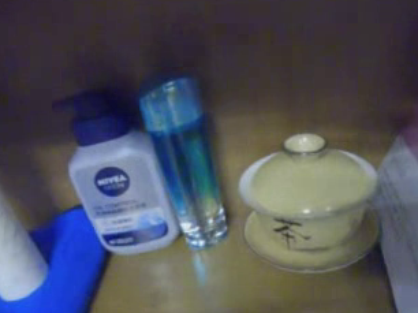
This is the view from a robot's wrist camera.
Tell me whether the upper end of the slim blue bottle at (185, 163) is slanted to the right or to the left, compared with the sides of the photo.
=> left
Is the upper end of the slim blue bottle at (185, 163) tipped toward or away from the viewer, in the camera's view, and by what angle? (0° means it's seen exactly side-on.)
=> toward by 31 deg
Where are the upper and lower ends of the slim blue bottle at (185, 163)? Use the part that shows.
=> (163, 80) and (210, 246)
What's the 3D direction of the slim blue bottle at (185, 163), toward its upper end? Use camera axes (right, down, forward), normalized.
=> [-0.19, -0.85, -0.49]
